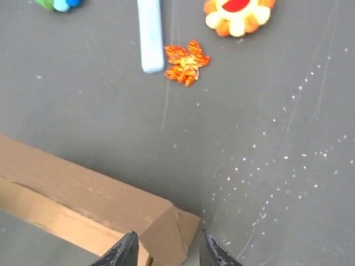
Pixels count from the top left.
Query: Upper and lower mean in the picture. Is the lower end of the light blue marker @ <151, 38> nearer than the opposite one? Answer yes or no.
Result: yes
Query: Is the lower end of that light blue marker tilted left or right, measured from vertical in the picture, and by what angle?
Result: right by 2°
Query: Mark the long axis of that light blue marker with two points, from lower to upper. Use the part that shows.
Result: <152, 72> and <149, 0>
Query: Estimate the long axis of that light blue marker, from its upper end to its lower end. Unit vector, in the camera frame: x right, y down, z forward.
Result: (0.05, 0.96, -0.28)
